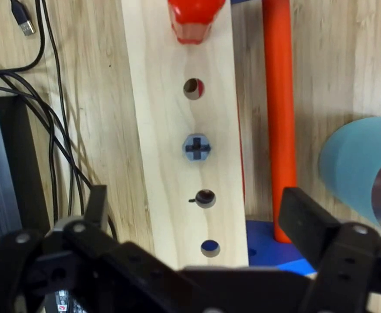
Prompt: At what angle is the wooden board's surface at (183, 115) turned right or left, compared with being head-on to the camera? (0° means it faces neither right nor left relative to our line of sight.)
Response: left by 2°

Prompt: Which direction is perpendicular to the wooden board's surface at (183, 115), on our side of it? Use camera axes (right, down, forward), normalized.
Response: (-0.02, 0.23, -0.97)

